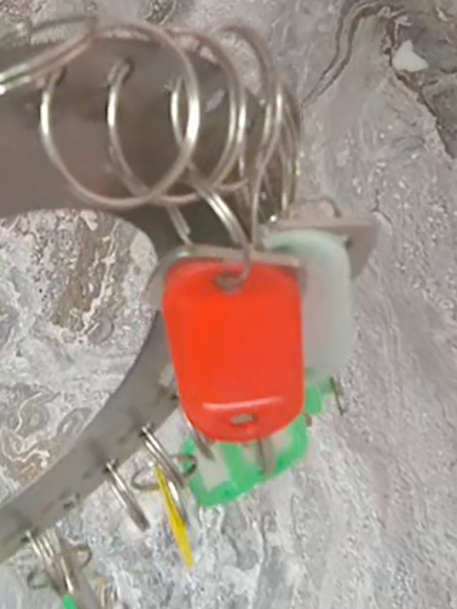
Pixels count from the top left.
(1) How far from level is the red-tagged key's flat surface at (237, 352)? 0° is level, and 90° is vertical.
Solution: 60 deg
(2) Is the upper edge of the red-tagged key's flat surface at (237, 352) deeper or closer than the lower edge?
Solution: closer
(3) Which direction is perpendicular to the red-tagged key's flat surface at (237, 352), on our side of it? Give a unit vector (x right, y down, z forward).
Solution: [0.10, 0.57, -0.82]
